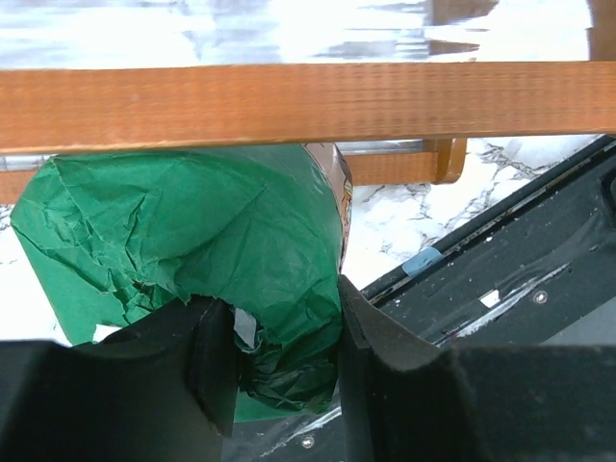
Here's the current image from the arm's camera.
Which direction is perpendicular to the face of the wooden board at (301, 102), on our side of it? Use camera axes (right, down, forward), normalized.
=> (0.11, 0.25, -0.96)
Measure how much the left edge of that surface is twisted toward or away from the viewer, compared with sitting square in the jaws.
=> 7° toward.
